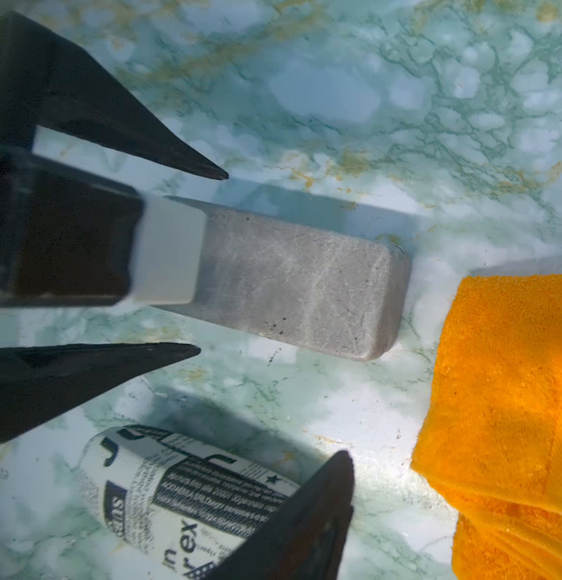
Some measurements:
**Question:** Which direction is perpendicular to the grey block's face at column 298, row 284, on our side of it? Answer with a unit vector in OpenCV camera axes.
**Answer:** (-0.58, -0.04, -0.82)

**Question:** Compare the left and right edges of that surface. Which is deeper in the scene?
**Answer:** The left edge

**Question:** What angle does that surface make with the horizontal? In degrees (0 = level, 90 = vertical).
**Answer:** 1°

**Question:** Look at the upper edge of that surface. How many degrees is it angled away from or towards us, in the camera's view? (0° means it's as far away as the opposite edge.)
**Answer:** 4° away from us

